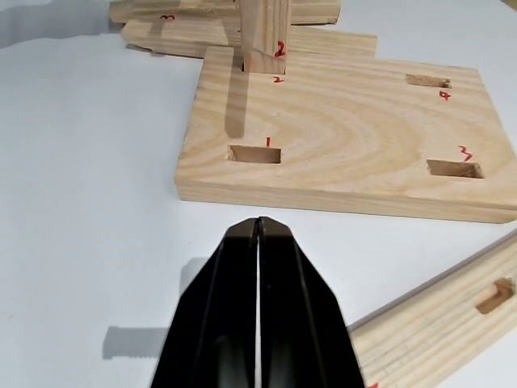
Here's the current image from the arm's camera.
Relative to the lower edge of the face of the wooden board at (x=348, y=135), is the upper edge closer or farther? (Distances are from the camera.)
Farther.
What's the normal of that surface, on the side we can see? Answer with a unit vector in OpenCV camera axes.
[0.02, -0.47, -0.88]
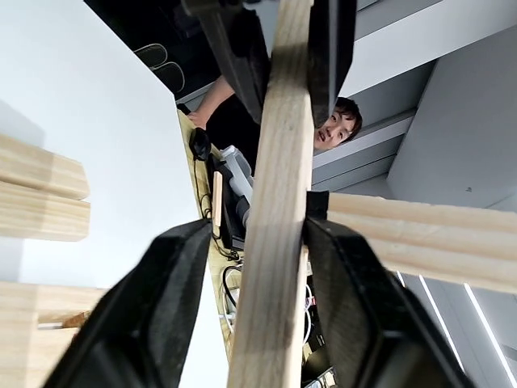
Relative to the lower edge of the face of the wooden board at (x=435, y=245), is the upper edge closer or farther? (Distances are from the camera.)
Farther.
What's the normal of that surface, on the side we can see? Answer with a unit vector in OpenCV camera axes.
[-0.01, -0.33, -0.94]
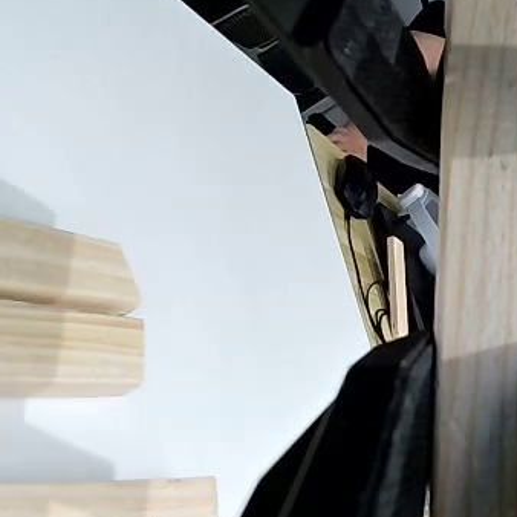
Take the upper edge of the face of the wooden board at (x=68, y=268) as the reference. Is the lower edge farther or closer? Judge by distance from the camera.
Closer.
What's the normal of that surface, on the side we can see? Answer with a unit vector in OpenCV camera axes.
[0.73, -0.42, -0.53]
